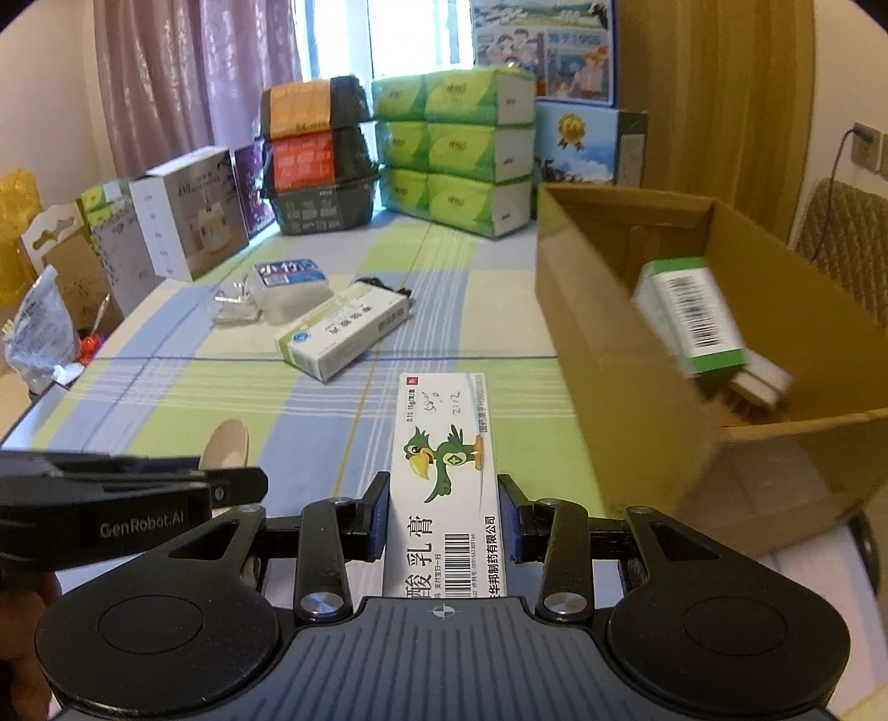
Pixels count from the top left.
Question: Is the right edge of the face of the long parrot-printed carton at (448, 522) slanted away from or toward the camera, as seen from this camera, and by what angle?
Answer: 1 degree toward.

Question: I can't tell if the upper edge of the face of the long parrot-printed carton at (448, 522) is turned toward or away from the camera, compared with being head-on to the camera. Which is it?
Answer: Away.

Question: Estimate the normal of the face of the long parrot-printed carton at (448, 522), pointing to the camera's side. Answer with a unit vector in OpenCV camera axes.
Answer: x=-0.02, y=-0.68, z=-0.74

